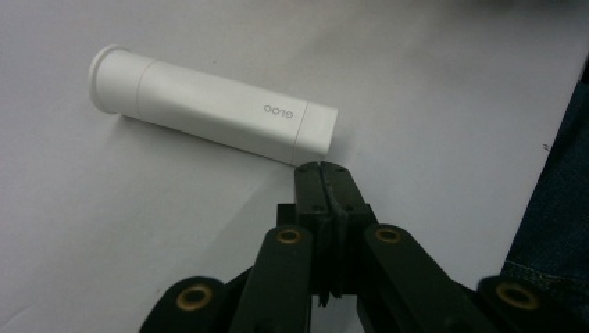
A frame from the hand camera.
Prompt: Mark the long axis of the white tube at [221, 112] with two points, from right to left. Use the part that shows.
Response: [329, 143] and [89, 74]

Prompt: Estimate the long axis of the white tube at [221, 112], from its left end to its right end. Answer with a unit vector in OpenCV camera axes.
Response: [0.96, 0.28, -0.04]

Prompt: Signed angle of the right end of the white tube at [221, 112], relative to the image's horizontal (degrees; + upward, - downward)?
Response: -16

